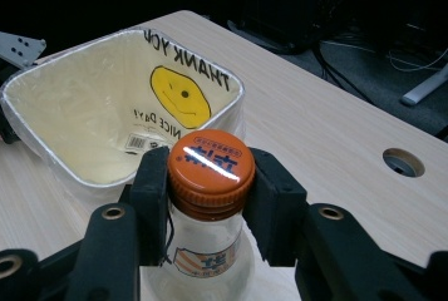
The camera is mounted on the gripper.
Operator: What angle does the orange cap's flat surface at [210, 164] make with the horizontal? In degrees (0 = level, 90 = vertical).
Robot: 6 degrees
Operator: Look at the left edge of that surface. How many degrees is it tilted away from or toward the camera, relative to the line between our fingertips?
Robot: toward the camera by 1 degree
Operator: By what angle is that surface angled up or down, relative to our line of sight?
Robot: up by 43 degrees
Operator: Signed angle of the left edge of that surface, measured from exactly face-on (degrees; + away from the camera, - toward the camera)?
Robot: -7
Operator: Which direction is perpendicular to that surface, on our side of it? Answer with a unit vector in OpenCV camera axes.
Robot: x=0.13, y=-0.72, z=-0.68
